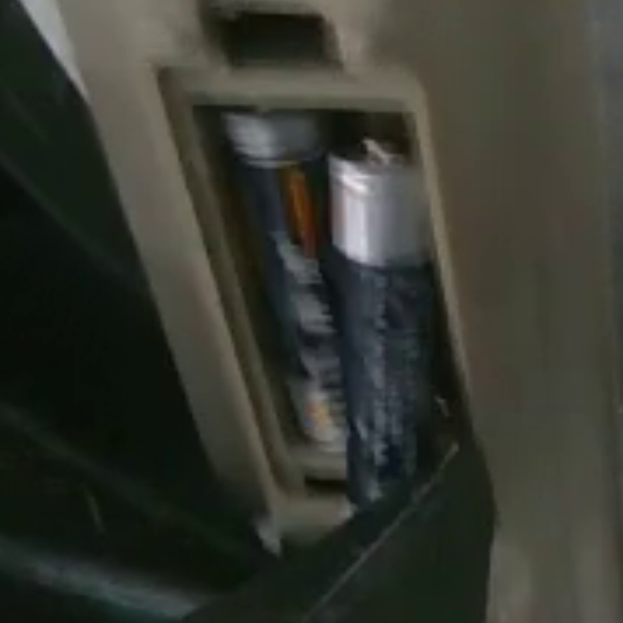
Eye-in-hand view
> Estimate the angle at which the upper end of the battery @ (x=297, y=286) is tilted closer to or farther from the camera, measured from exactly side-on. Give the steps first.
Ends: upper (x=267, y=108); lower (x=326, y=462)
Axis, lower to upper (right, down, forward): (-0.12, -0.78, -0.62)
Result: 38 degrees closer
